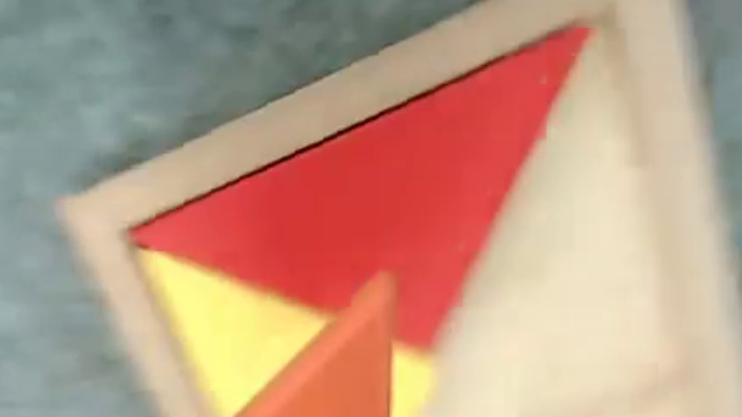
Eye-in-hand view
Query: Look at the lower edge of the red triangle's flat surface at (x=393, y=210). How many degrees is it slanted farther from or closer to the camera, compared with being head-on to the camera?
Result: Farther by 9°
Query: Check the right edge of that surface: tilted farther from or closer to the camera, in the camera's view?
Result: Farther
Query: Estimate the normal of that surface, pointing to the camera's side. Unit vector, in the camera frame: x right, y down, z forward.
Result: [0.12, 0.16, -0.98]
